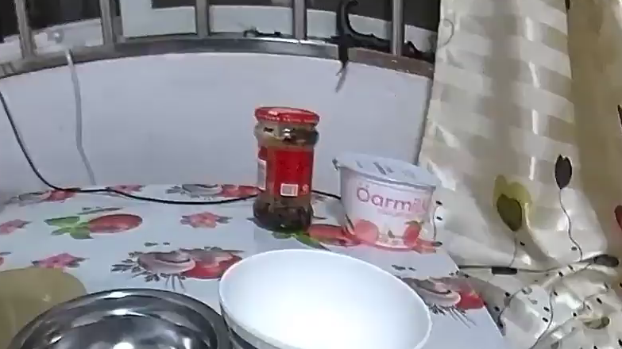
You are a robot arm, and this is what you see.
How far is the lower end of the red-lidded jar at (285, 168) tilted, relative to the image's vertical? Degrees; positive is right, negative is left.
-1

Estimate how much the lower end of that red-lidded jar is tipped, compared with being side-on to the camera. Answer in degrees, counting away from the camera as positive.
14

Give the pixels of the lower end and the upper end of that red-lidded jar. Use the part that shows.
(283, 231) and (285, 106)

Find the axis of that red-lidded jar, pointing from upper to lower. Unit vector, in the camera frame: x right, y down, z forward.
(-0.08, 0.97, 0.24)

